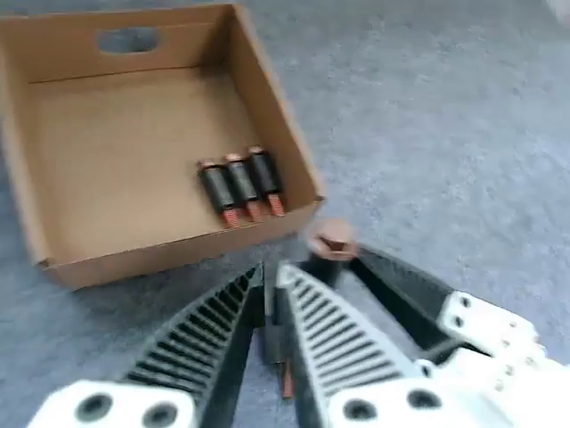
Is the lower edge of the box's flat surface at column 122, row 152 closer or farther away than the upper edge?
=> Closer.
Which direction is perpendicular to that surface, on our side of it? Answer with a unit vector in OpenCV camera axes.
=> (0.23, -0.39, -0.89)
